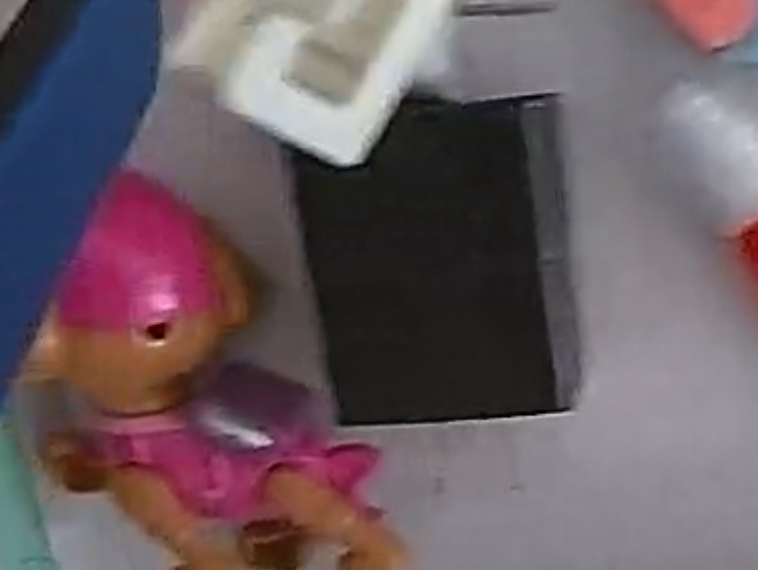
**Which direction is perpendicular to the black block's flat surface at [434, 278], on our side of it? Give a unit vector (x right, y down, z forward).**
[-0.24, 0.25, -0.94]

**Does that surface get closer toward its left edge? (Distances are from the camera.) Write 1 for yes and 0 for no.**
0

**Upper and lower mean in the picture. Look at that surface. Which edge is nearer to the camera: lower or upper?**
The upper edge

